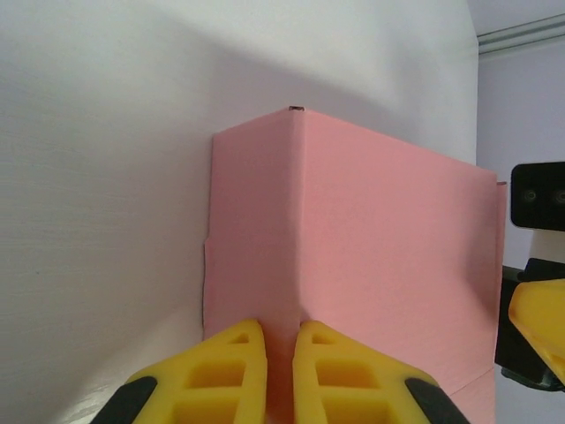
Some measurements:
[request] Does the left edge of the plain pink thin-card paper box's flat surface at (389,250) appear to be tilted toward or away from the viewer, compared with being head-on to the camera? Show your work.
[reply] Normal (right, down, forward): [0.68, 0.00, -0.73]
Result: Toward the viewer
